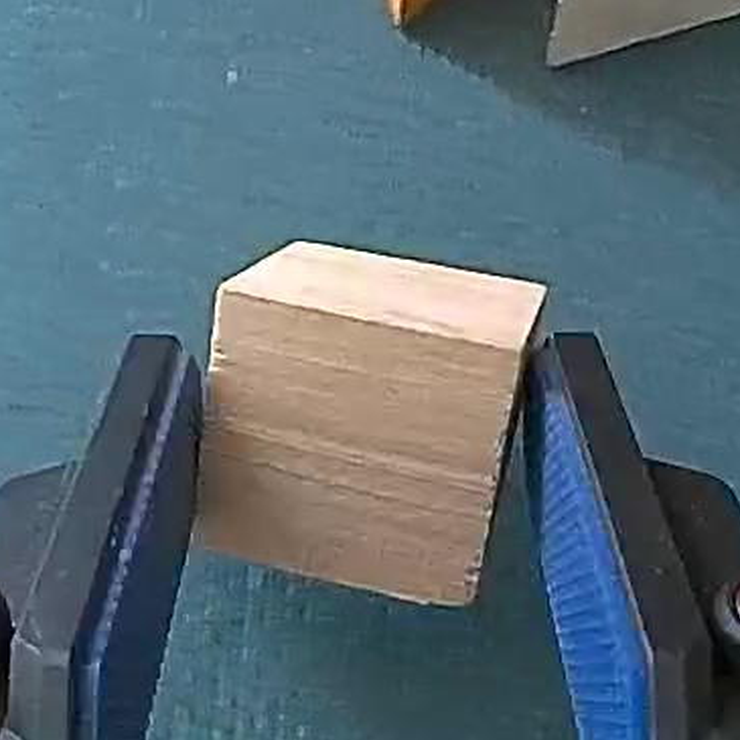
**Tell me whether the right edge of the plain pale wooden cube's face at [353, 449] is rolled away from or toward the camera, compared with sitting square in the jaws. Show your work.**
Normal (right, down, forward): (-0.21, 0.35, -0.91)
Line between the fingertips: (1.00, 0.00, 0.01)
Result: toward

